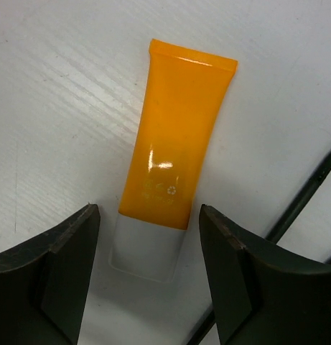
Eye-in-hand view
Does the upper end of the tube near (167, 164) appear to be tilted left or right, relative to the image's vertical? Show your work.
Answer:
Ends: upper (201, 50); lower (133, 274)
Result: right
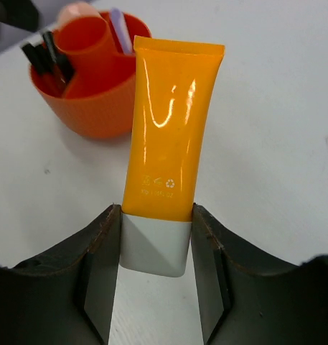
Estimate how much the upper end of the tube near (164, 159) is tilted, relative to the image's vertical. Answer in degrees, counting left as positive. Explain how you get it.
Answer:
Ends: upper (177, 40); lower (150, 273)
Result: -7
